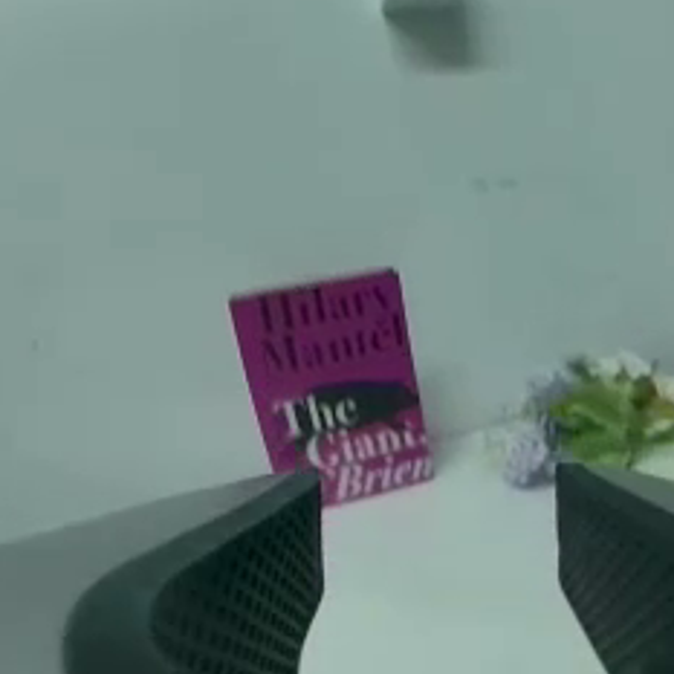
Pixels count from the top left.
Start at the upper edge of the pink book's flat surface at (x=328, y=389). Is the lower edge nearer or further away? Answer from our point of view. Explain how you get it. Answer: Normal (right, down, forward): (0.07, 0.24, -0.97)
Result: further away
